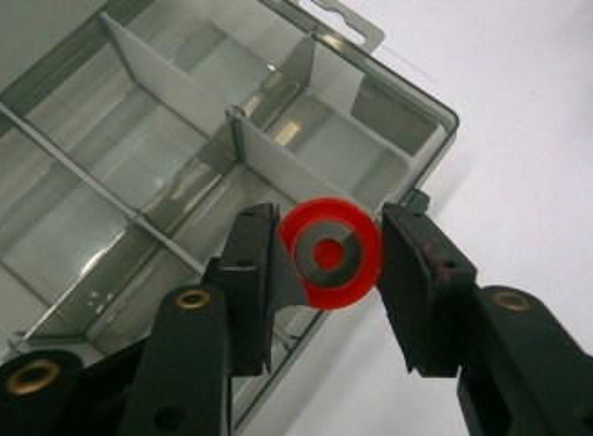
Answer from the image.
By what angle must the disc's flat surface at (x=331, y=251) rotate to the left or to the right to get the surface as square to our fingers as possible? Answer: 0°.
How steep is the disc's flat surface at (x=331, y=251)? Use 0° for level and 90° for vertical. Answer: 13°.
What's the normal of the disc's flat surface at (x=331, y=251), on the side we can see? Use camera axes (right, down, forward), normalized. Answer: [0.02, -0.05, -1.00]
